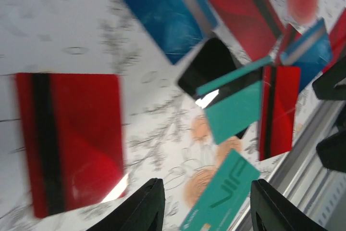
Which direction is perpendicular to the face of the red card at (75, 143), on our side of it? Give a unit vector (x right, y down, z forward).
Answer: (0.39, 0.16, -0.91)
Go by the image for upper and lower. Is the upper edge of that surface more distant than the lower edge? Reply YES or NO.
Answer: NO
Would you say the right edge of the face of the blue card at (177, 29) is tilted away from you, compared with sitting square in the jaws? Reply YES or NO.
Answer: YES
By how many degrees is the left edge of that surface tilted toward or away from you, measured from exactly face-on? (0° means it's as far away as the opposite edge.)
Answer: 25° toward me
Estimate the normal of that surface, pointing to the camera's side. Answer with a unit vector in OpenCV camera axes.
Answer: (0.38, 0.16, -0.91)
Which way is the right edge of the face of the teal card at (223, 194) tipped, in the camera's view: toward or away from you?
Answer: away from me
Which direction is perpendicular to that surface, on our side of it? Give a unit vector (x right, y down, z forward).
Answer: (0.38, 0.16, -0.91)
